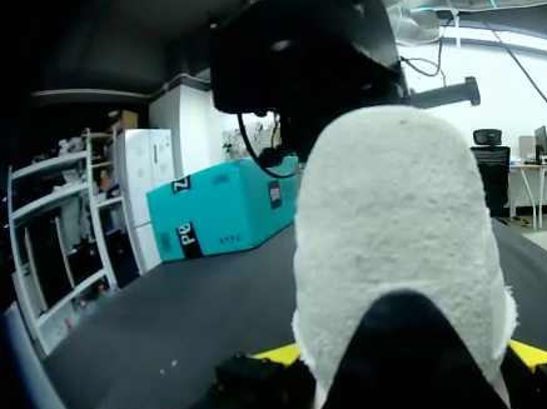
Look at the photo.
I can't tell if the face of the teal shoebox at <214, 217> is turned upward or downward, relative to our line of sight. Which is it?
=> Down.
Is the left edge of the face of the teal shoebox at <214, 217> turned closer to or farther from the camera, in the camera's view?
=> Farther.
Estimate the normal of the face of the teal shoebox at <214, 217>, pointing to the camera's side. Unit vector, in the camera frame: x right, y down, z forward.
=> x=-0.39, y=0.17, z=-0.90
